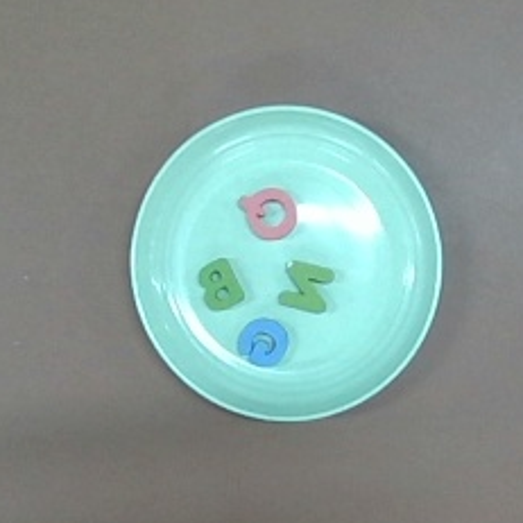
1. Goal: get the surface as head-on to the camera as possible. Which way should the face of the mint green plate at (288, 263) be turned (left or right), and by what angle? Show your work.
Normal (right, down, forward): (-0.10, -0.01, -0.99)
Result: turn it right by 4°
